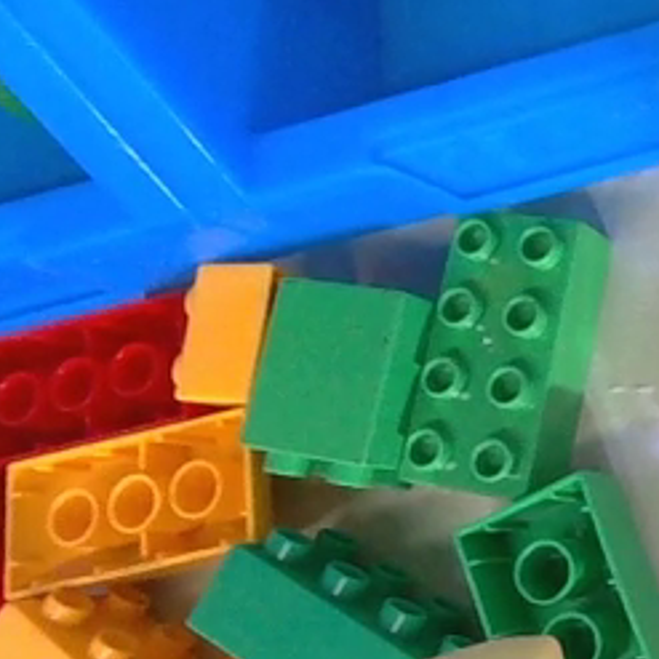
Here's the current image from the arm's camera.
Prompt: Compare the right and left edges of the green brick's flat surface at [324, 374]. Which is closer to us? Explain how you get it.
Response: Normal (right, down, forward): [-0.57, -0.18, -0.80]
Result: The right edge

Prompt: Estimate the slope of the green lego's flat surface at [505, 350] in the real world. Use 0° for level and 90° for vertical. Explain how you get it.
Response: Normal (right, down, forward): [-0.56, -0.19, -0.81]
Up: [-0.57, -0.18, -0.80]
Result: 1 degree

